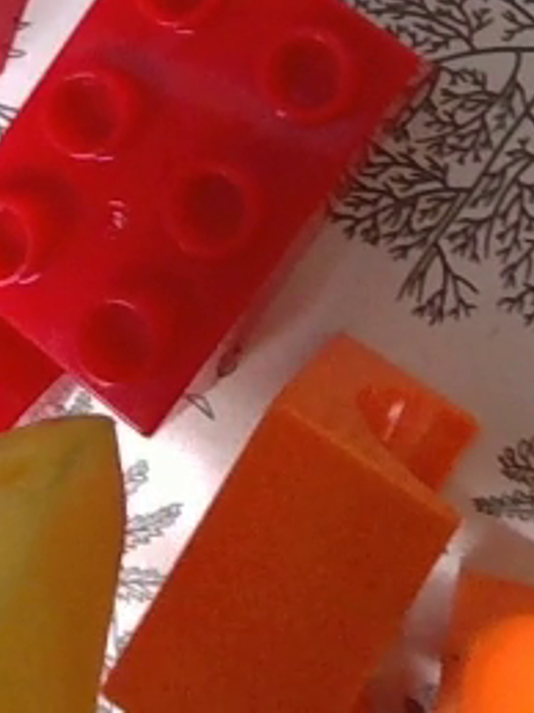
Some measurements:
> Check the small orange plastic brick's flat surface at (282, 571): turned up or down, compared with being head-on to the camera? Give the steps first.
Normal (right, down, forward): x=-0.25, y=0.20, z=-0.95
Result: Down
